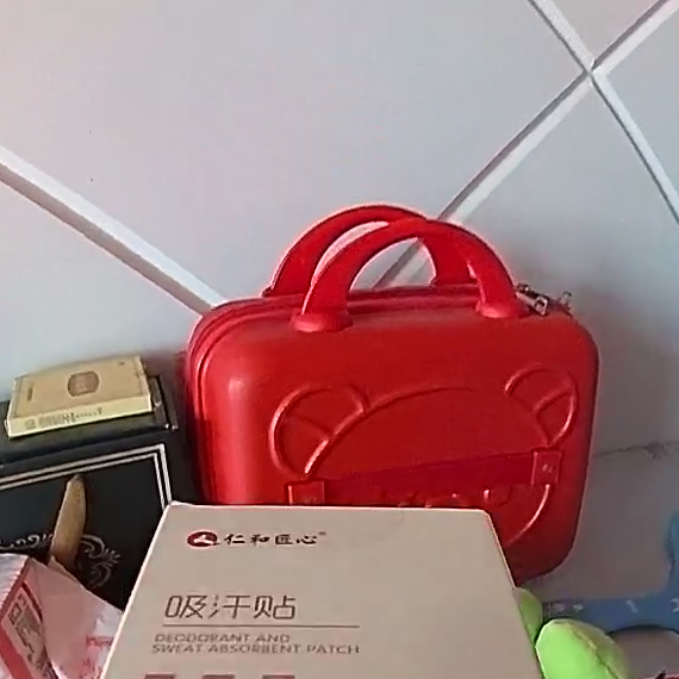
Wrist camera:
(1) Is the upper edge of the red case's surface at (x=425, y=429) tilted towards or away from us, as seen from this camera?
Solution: Towards.
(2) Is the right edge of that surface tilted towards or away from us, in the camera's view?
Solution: Away.
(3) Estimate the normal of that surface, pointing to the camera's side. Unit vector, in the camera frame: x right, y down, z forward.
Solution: (0.29, 0.22, -0.93)
